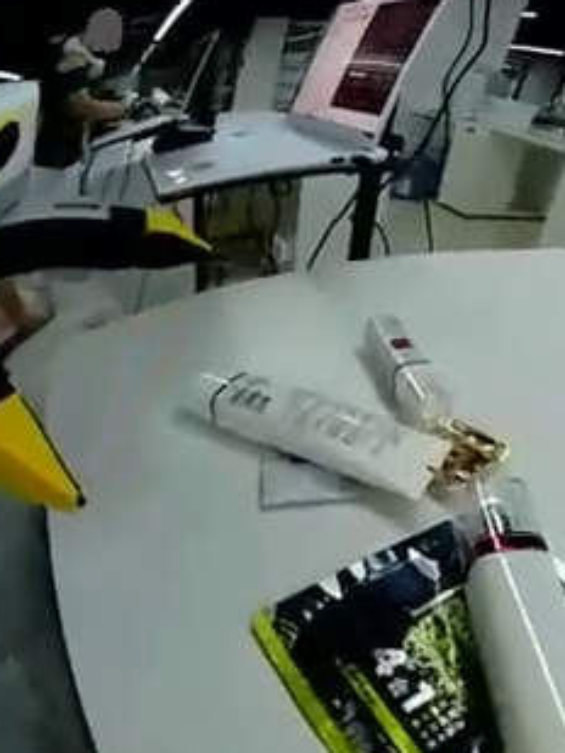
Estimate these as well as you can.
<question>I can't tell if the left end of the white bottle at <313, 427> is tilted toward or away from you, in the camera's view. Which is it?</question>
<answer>Away</answer>
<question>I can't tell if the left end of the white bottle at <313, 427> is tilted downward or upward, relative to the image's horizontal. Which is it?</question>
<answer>Up</answer>
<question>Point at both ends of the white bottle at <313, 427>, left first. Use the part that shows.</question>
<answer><188, 384> and <440, 473></answer>
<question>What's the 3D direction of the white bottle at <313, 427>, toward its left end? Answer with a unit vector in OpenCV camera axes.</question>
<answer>(-0.85, -0.29, 0.44)</answer>
